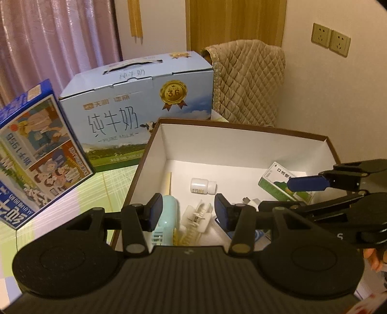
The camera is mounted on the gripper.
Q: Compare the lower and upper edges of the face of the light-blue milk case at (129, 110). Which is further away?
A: the lower edge
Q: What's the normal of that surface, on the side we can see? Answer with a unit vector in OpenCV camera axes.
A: x=0.26, y=0.73, z=-0.64
